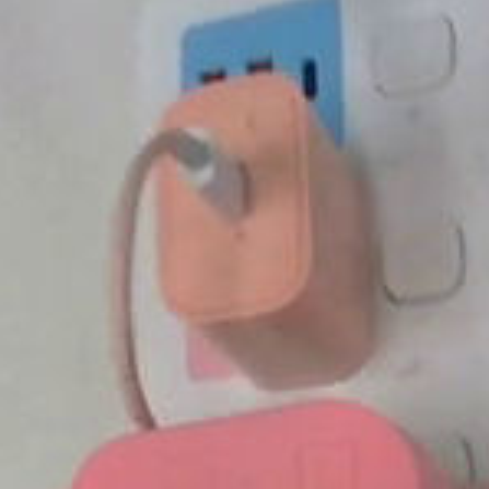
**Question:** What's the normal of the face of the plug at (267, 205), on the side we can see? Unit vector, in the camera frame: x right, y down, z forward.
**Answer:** (-0.24, -0.36, -0.90)

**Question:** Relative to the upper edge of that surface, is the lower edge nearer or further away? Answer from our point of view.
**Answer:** Nearer.

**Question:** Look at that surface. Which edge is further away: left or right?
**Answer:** Left.

